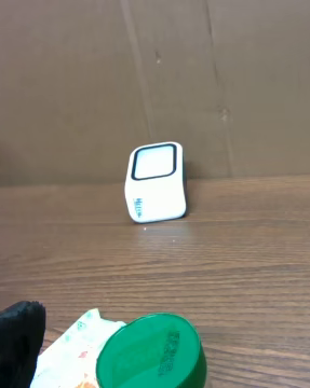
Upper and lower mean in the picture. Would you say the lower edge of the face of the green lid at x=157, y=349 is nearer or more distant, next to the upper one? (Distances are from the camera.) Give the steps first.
Normal (right, down, forward): x=-0.20, y=-0.89, z=-0.40
Result: Nearer.
